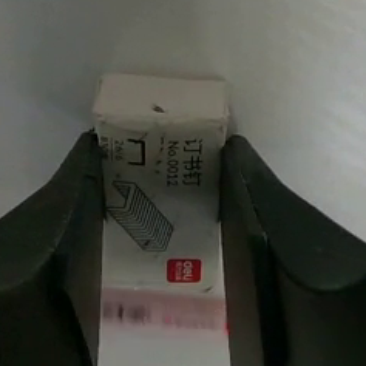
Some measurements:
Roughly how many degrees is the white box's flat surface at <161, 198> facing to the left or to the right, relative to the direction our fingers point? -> 2° left
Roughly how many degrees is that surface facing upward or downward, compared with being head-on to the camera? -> 39° down
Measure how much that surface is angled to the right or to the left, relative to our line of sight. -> 3° left
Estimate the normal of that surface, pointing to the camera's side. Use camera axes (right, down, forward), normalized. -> x=-0.01, y=0.61, z=-0.80
